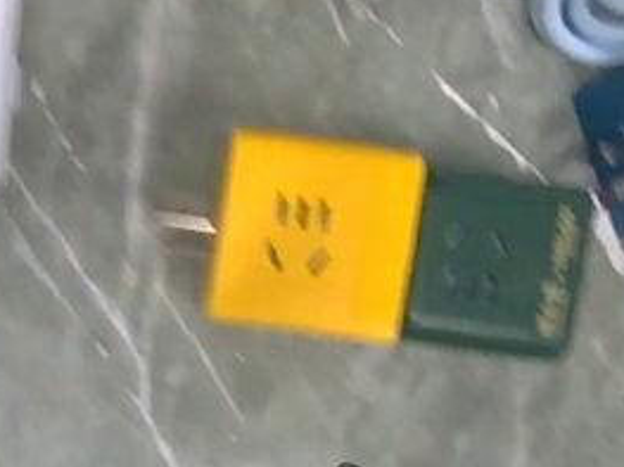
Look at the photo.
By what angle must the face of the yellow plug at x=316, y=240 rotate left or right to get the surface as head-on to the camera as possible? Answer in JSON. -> {"turn": "left", "degrees": 11}
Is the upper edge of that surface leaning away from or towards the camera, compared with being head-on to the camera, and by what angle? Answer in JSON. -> {"direction": "none", "degrees": 0}
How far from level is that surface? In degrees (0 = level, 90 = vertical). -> 7 degrees
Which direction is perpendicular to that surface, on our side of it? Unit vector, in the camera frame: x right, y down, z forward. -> (0.19, -0.01, -0.98)
